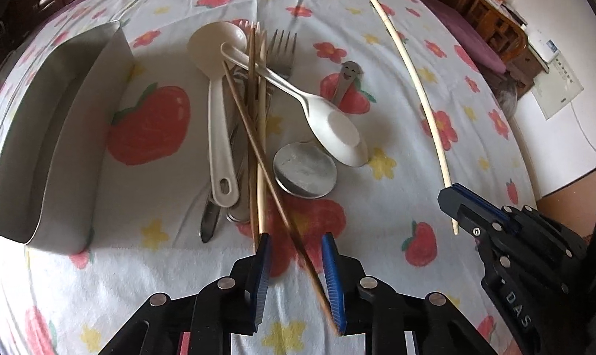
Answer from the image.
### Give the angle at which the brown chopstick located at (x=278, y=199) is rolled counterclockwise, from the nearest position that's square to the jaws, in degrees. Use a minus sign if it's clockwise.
26

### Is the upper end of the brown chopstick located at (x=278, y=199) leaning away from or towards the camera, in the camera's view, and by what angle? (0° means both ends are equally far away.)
8° away

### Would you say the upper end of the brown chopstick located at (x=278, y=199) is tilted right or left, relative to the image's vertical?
Left

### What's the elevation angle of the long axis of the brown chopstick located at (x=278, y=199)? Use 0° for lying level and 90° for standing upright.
8°

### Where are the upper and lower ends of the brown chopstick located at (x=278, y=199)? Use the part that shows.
(x=223, y=62) and (x=340, y=333)

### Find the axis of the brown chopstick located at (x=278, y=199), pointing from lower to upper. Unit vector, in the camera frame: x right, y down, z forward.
[-0.40, -0.90, 0.14]

